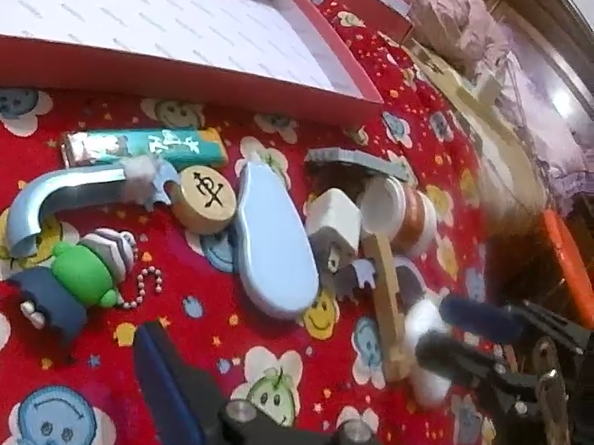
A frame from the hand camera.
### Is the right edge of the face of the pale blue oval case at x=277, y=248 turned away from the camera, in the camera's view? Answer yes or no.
yes

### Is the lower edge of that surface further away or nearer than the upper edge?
nearer

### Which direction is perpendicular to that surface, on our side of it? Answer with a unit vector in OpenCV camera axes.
[0.55, -0.50, -0.67]

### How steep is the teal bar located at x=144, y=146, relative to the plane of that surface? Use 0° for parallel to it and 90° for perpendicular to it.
2 degrees

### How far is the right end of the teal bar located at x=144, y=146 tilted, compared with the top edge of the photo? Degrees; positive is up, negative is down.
1

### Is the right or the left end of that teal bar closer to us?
the left end

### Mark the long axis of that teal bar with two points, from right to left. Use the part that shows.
x=226, y=145 and x=62, y=148

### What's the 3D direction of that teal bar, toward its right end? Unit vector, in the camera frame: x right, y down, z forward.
[0.71, -0.07, 0.70]

